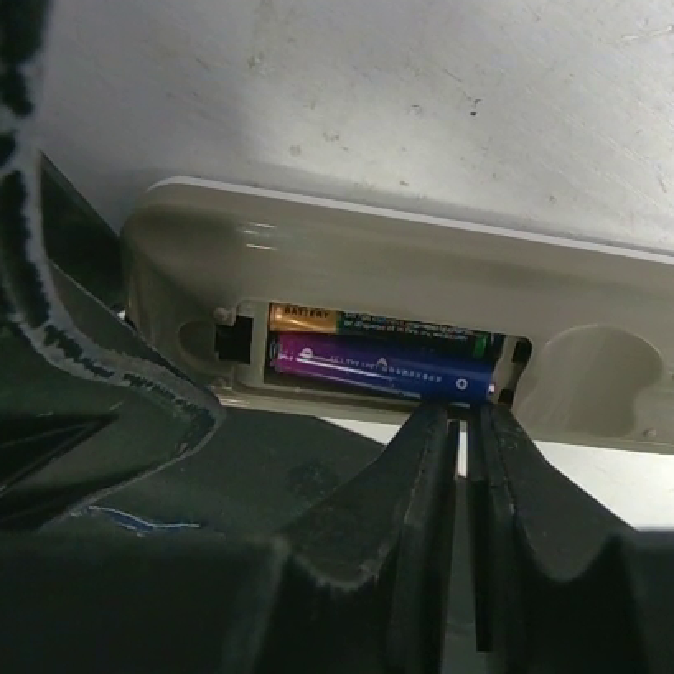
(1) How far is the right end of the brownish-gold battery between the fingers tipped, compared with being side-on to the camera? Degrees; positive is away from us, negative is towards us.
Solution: 5
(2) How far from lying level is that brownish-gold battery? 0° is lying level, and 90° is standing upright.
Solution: 0°
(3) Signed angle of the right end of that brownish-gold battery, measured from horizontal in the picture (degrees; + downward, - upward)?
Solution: 9
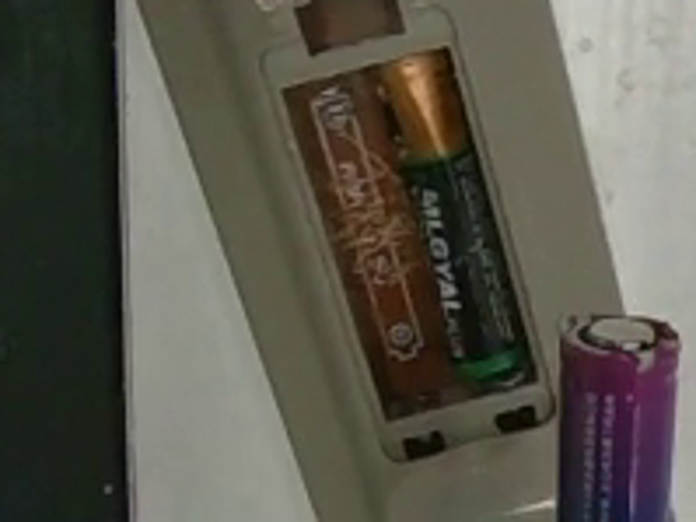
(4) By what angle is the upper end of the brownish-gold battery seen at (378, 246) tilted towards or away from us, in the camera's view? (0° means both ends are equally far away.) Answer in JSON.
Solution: {"direction": "towards", "degrees": 12}
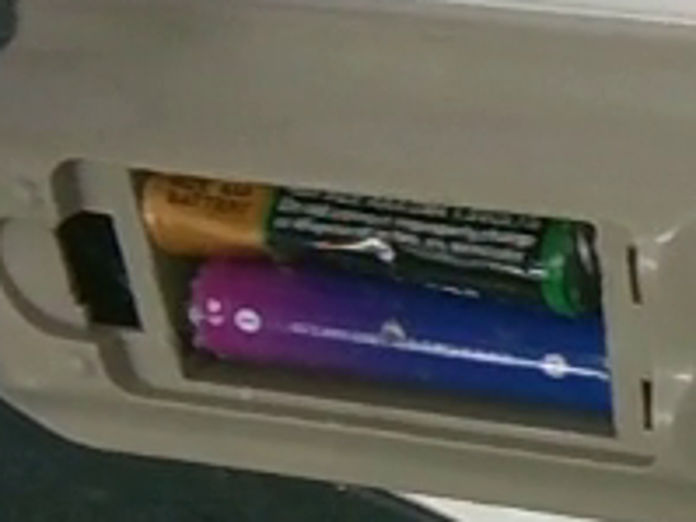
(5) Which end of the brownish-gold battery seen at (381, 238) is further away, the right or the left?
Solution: left
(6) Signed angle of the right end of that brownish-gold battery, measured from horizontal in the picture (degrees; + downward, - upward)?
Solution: 8
